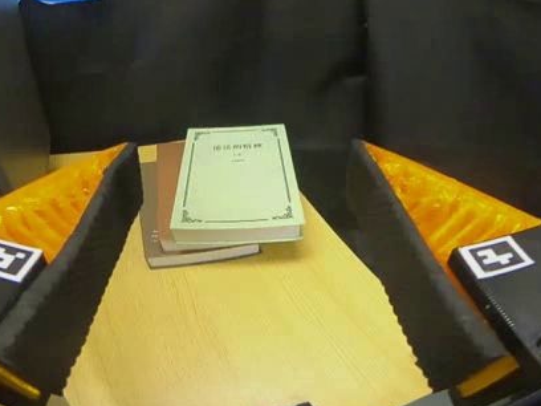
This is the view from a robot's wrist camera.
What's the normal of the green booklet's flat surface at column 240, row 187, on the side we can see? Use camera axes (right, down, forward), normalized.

[-0.09, -0.58, -0.81]

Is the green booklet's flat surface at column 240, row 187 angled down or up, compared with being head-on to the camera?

Up

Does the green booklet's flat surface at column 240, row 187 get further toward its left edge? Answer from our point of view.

Yes

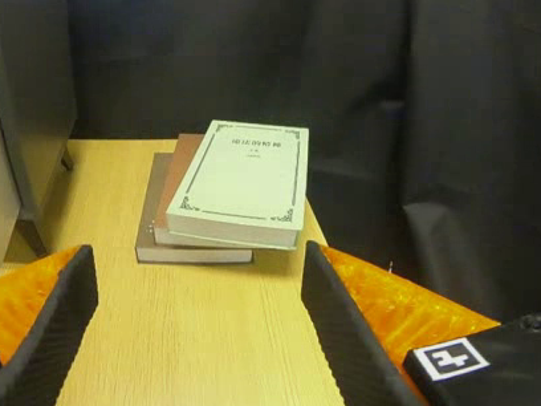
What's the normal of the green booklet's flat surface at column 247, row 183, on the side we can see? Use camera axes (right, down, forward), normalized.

[0.00, -0.66, -0.75]

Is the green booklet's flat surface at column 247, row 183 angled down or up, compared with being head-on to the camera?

Up

